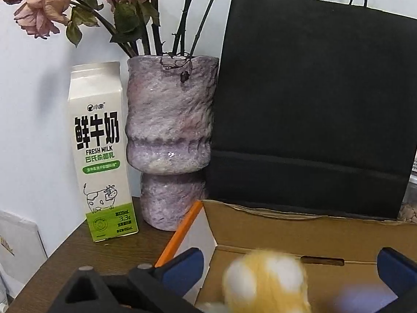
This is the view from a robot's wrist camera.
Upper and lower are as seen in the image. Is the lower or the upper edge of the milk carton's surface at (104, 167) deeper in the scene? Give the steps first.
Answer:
Normal (right, down, forward): x=0.39, y=0.28, z=-0.88
Result: The lower edge.
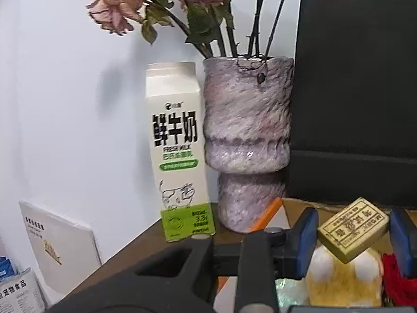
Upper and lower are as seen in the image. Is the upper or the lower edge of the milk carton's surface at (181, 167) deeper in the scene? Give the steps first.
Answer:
Normal (right, down, forward): x=0.16, y=0.24, z=-0.96
Result: The lower edge.
